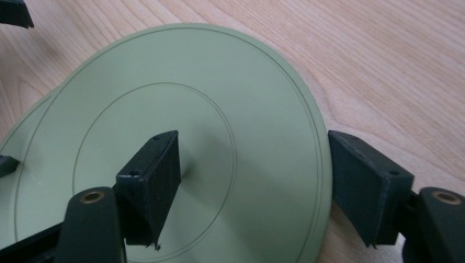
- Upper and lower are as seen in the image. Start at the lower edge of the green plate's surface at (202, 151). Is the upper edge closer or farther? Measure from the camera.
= Farther.
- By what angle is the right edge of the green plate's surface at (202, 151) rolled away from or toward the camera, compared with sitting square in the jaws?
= 12 deg toward the camera.
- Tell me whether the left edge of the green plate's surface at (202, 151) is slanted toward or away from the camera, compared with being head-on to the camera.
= Away from the camera.
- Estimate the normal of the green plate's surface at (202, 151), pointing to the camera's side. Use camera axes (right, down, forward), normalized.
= [-0.20, -0.25, -0.95]
